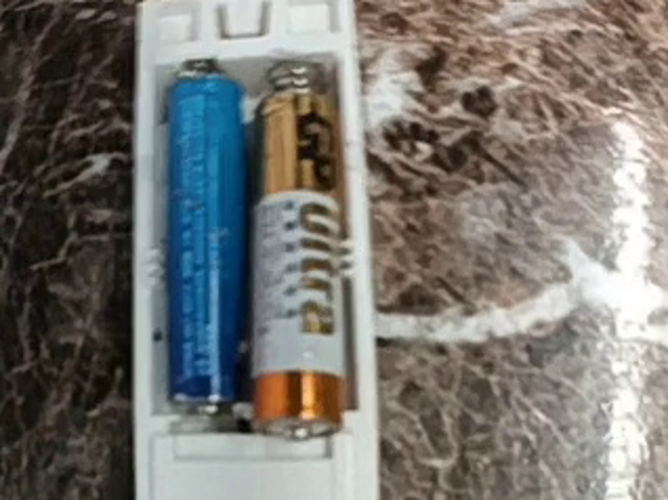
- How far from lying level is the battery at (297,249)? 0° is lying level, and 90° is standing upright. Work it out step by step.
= Ends: lower (293,438); upper (298,61)
Axis, upper to lower (right, down, forward): x=0.00, y=0.94, z=-0.33
Up: x=0.00, y=-0.22, z=-0.98
Result: 7°
